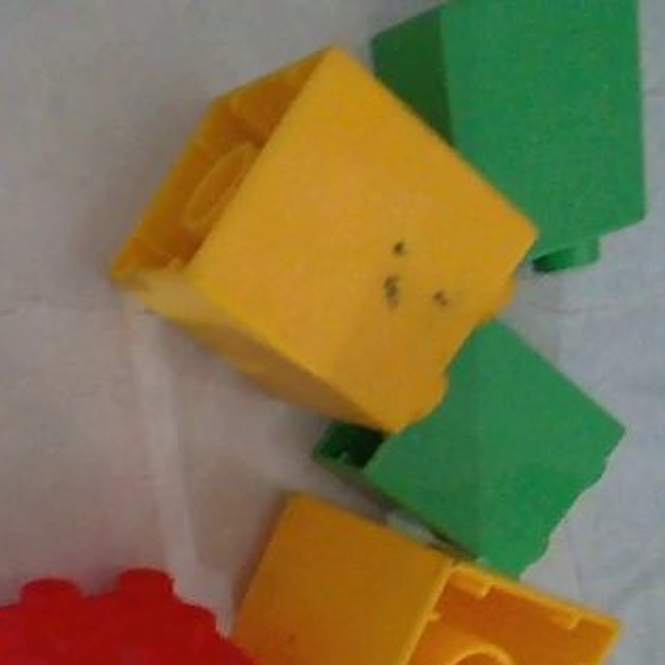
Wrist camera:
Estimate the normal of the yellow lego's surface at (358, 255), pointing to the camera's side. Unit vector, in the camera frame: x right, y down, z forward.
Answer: x=0.53, y=0.09, z=-0.84
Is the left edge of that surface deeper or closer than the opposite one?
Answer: closer
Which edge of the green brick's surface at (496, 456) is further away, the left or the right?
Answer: the right edge
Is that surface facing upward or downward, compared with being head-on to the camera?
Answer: downward
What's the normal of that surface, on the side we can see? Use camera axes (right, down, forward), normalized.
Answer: x=0.52, y=0.10, z=-0.85
